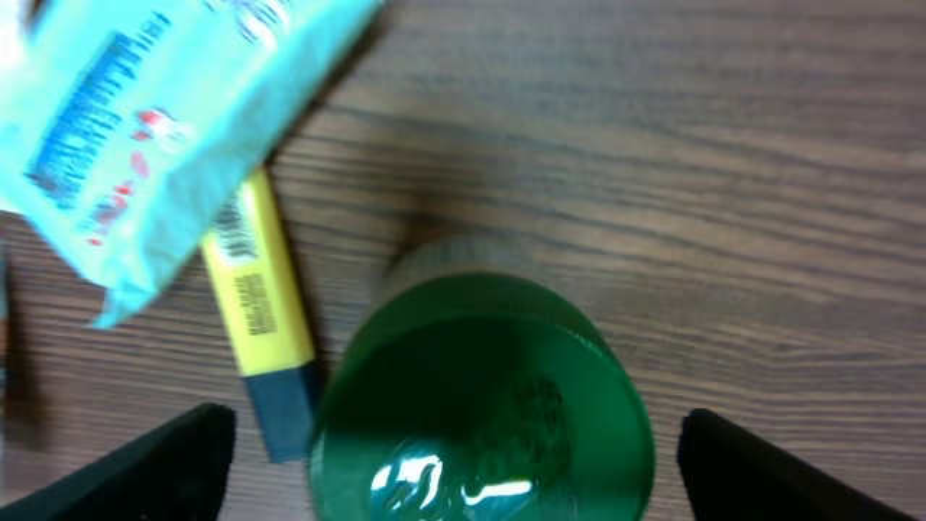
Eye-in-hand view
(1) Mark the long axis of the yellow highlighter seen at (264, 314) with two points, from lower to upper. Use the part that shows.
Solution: (302, 456) and (227, 173)
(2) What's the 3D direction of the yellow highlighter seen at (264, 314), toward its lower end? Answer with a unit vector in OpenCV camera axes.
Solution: (0.18, 0.97, 0.16)
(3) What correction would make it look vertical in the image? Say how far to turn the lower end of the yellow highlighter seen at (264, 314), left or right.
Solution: Turn it 15 degrees left
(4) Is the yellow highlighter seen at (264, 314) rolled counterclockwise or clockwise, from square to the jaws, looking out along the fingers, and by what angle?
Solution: 11 degrees counterclockwise
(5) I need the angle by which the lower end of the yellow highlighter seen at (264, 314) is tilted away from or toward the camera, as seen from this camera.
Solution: 11 degrees away from the camera
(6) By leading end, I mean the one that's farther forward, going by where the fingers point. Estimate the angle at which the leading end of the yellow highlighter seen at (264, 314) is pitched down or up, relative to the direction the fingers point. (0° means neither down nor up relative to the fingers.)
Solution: 75 degrees up
